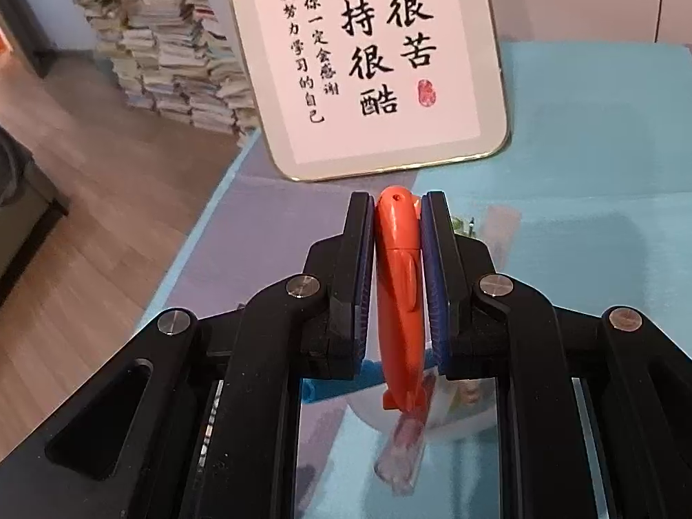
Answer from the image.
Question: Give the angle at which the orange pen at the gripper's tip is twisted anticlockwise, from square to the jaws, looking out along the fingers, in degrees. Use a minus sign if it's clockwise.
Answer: 3

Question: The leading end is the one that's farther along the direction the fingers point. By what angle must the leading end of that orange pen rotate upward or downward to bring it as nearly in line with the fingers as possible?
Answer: turn it downward by 59 deg

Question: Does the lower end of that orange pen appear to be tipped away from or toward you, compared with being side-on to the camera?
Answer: away from me

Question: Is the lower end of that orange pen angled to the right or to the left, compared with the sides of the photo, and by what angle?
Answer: to the right by 3 deg

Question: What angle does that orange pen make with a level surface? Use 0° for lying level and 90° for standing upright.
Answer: 33 deg

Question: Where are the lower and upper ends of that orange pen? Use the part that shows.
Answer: 406,414 and 395,186

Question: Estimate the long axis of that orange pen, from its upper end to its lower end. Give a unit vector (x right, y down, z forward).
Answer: x=0.04, y=0.99, z=0.10

